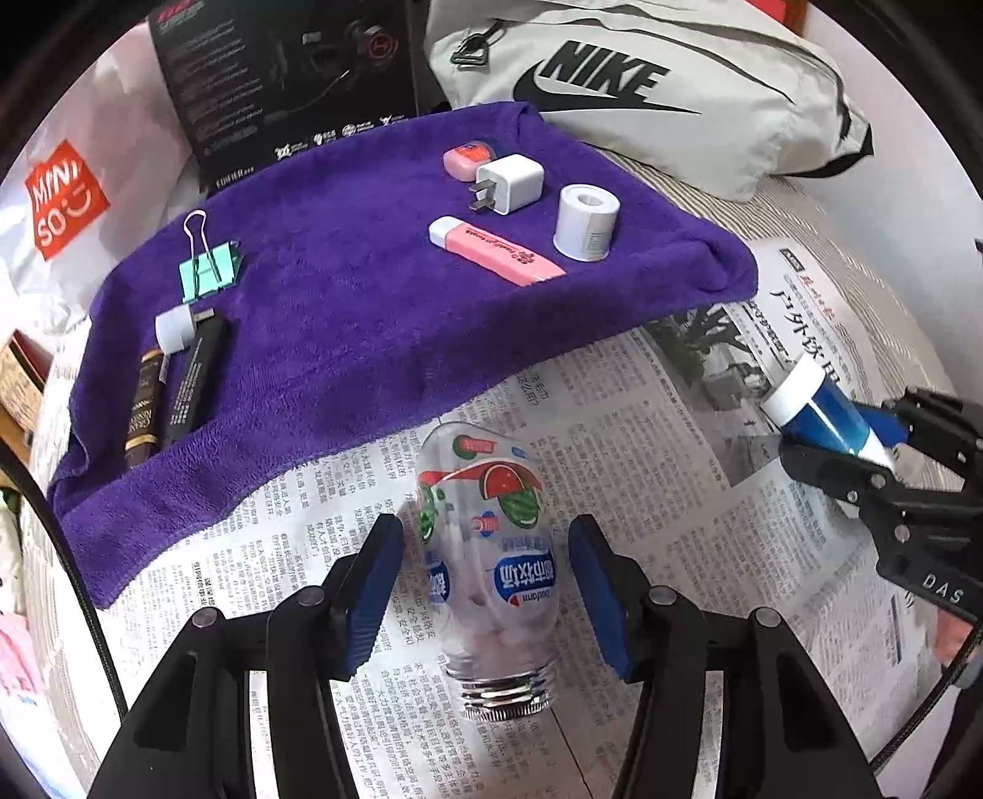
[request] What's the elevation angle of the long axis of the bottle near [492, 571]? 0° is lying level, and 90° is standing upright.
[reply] 6°.
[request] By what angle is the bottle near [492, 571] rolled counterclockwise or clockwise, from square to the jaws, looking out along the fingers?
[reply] Counterclockwise by 8°.
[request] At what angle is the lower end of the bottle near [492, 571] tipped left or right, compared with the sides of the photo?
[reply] Right by 7°.
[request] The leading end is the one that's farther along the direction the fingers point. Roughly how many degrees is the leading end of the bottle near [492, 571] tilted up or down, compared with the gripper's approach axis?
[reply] Up by 58°.
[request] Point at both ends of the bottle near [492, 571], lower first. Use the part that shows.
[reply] [511, 719] and [474, 420]
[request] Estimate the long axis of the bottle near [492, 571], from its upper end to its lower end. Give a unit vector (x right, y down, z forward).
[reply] x=0.12, y=0.93, z=-0.35
